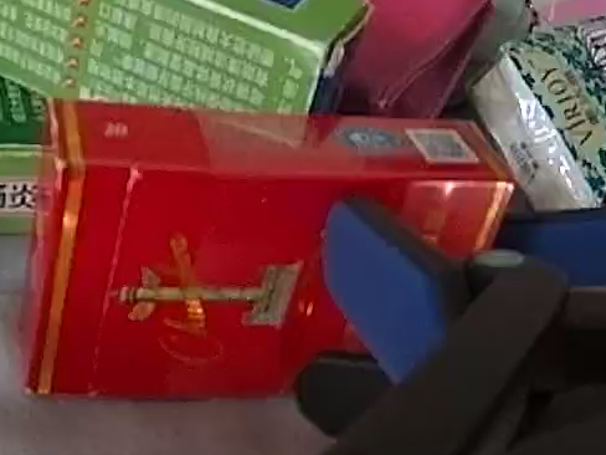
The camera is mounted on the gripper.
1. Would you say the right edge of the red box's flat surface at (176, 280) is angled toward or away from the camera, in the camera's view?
away
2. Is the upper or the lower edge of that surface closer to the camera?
upper
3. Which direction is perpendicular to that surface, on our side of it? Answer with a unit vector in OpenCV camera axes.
(0.27, 0.64, -0.71)
